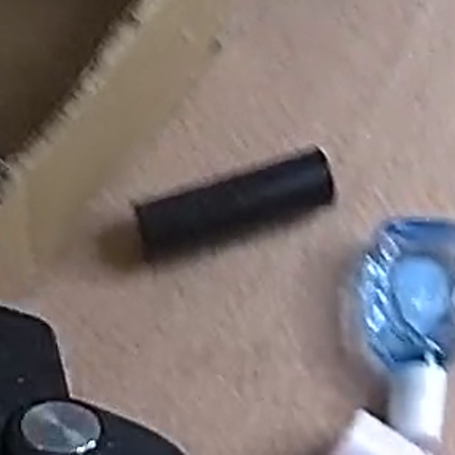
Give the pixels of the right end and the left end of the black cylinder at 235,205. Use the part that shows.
332,173 and 138,236
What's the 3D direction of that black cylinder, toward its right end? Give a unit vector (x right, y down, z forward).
x=0.94, y=-0.29, z=0.20
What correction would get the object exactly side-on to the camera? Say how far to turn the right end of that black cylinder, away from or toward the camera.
Turn it 13° toward the camera
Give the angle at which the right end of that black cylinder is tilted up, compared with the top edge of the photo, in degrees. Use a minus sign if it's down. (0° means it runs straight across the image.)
18
